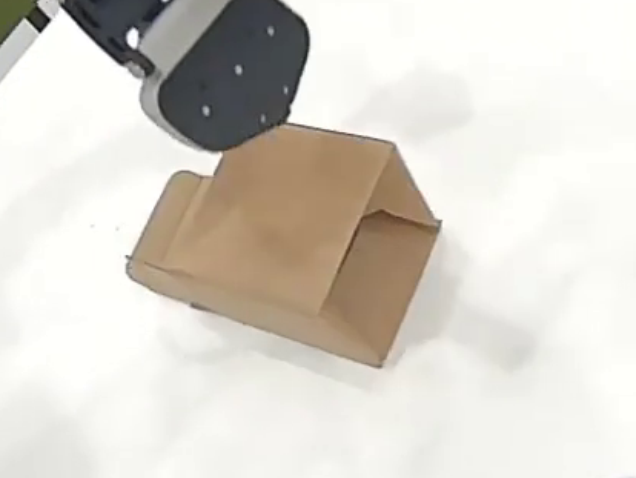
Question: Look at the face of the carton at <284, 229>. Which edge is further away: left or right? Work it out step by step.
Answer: Normal (right, down, forward): x=-0.42, y=-0.37, z=-0.83
Result: Left.

